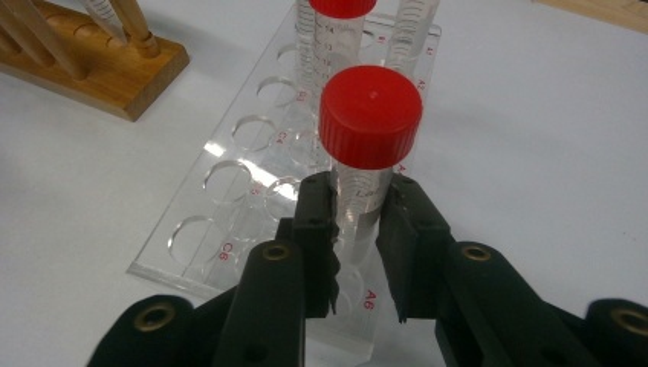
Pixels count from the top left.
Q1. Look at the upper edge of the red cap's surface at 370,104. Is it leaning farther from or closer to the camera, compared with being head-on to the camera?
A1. Farther from the camera.

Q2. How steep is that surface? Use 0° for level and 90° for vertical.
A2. 2°.

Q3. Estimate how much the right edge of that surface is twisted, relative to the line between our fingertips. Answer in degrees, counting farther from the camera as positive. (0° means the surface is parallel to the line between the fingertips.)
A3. -1

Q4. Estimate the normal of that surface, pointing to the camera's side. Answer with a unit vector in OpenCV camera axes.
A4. [0.00, -0.51, -0.86]

